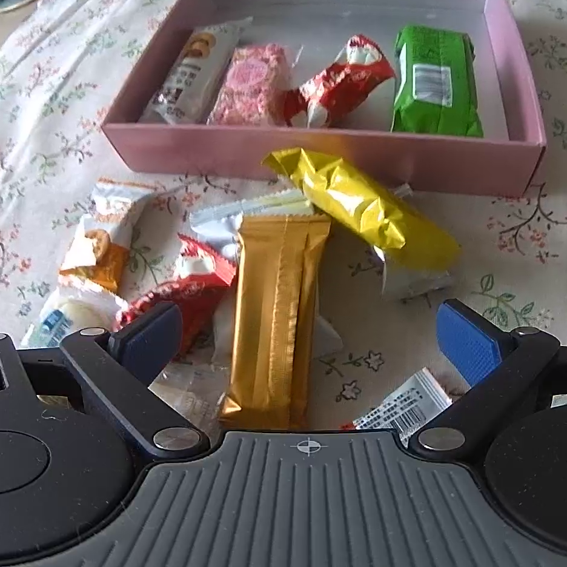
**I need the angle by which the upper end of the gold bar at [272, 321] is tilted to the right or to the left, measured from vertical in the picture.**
5° right

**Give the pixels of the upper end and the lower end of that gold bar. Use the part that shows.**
[283, 209] and [263, 433]

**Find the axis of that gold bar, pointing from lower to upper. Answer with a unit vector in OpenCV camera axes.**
(0.10, -0.99, 0.04)

